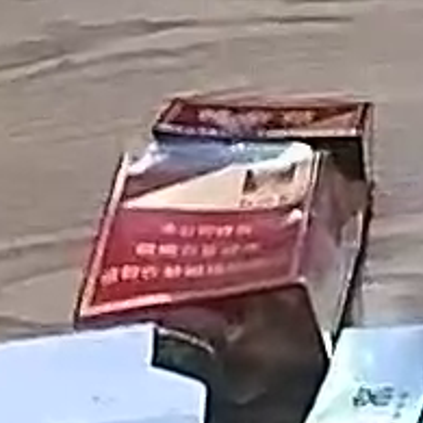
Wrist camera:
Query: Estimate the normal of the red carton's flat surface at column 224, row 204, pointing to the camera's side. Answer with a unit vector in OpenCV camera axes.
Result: x=-0.19, y=-0.82, z=-0.54
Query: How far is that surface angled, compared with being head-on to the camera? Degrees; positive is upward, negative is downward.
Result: 57
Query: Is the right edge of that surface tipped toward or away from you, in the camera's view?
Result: Toward me
